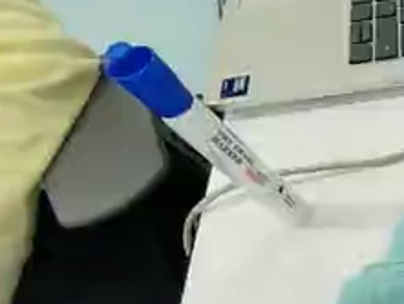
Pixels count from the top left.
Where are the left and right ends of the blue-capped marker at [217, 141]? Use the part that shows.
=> [112, 45] and [303, 218]
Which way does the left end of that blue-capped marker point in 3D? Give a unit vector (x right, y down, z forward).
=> (-0.56, -0.57, -0.60)
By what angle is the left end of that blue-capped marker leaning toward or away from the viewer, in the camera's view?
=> 38° toward.
